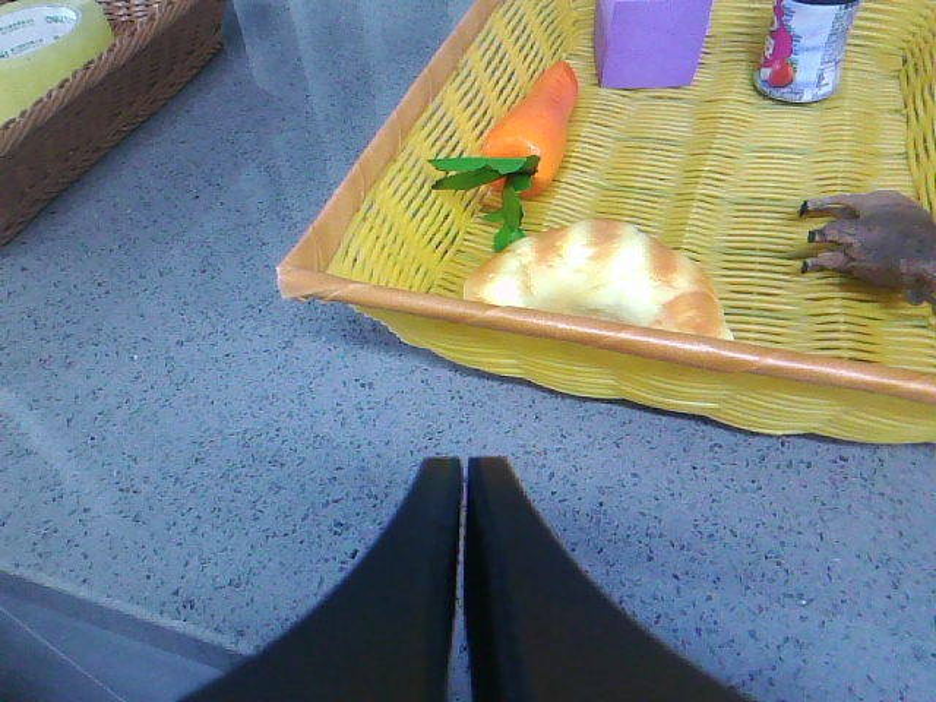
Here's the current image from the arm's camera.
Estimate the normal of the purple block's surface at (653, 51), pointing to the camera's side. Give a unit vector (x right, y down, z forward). [-0.03, 0.84, -0.55]
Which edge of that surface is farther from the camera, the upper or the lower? The lower edge
